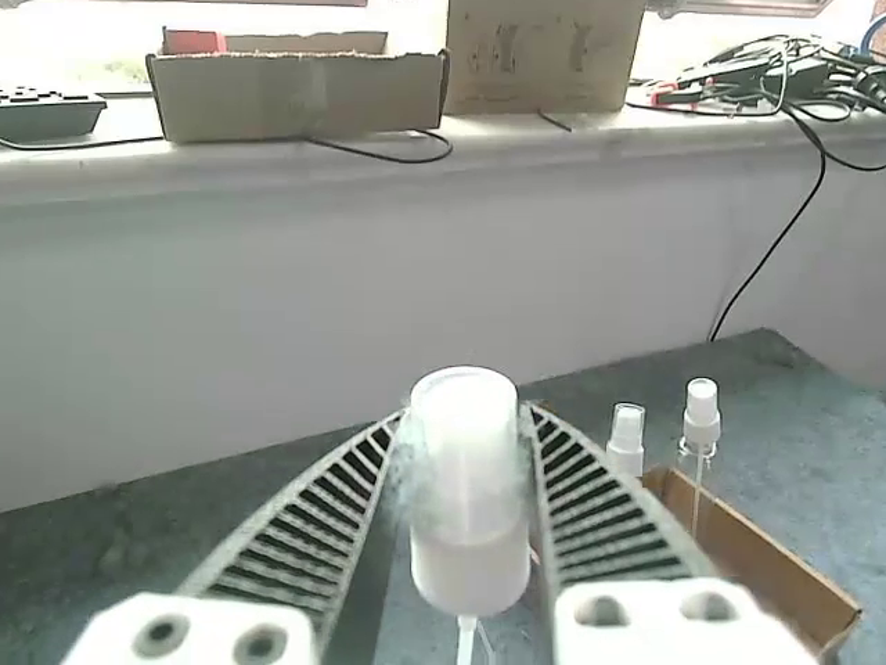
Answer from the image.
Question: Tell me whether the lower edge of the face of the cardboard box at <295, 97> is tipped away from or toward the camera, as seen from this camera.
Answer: Away from the camera.

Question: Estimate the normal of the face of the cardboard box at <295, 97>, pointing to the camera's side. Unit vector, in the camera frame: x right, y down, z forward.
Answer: [0.28, 0.71, -0.65]

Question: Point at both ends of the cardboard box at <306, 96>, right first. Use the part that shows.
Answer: <447, 92> and <153, 101>

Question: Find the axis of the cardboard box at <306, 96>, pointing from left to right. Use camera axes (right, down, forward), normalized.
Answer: [0.96, -0.13, 0.26]

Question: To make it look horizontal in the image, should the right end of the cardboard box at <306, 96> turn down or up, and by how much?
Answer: Turn it down by 2 degrees.

